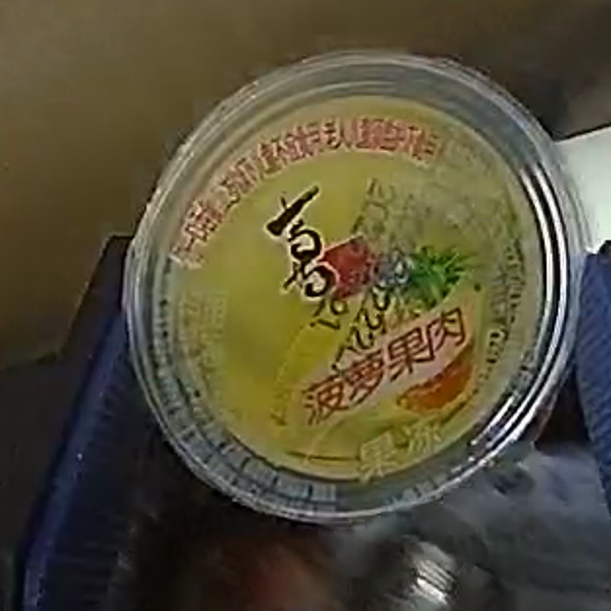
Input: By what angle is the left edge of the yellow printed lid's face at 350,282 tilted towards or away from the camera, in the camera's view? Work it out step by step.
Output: Normal (right, down, forward): (0.22, 0.14, -0.97)
Result: Towards by 15°.
